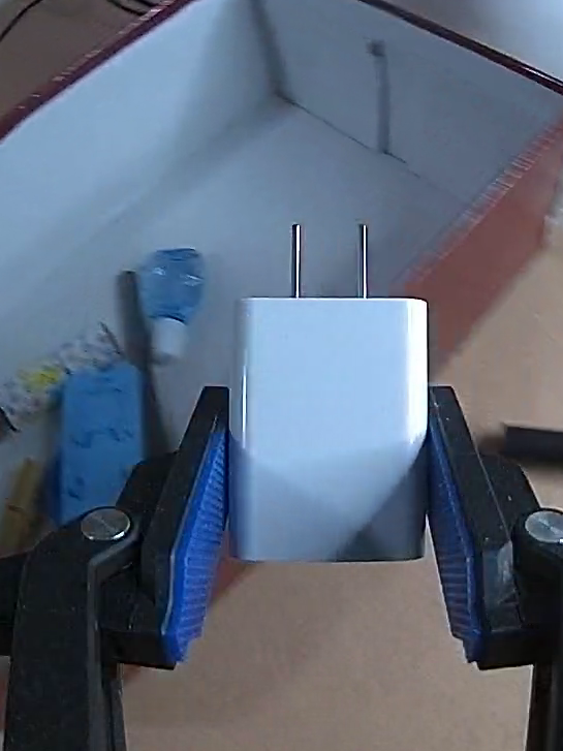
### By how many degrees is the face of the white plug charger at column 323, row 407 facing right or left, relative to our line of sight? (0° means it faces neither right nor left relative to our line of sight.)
0°.

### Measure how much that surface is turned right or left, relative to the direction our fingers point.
0°.

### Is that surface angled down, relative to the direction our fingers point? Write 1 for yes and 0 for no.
0

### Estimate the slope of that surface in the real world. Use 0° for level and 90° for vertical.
21°.

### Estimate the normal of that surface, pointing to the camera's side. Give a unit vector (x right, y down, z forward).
(-0.07, -0.04, -1.00)

